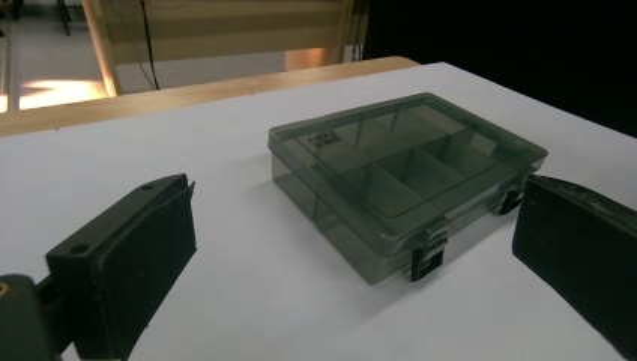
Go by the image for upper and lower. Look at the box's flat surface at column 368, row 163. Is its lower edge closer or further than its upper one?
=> closer
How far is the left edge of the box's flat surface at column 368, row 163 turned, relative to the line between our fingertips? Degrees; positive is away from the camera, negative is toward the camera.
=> -7
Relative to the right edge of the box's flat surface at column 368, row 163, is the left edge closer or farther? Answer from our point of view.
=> closer
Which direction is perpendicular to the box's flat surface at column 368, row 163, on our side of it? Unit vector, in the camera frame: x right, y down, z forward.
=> (0.12, -0.80, -0.58)
